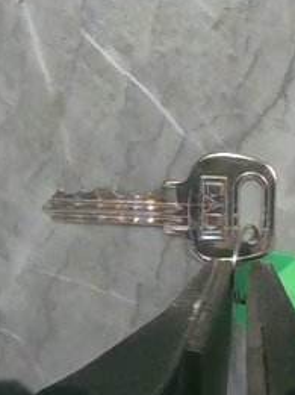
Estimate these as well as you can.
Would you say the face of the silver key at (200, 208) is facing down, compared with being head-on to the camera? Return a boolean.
True

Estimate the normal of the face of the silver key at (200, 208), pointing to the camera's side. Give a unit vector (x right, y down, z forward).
[-0.19, 0.18, -0.96]

